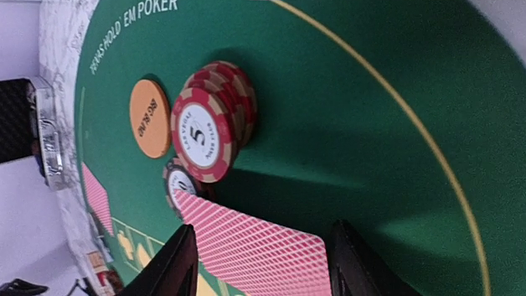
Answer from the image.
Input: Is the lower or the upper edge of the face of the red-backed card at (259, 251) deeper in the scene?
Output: lower
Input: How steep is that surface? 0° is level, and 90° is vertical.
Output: 9°
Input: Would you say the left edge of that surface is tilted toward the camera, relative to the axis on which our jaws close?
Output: no
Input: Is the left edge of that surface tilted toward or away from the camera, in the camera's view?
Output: away
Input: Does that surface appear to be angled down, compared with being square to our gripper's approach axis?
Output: no
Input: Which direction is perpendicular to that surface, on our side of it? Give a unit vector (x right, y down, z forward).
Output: [-0.60, 0.36, -0.72]
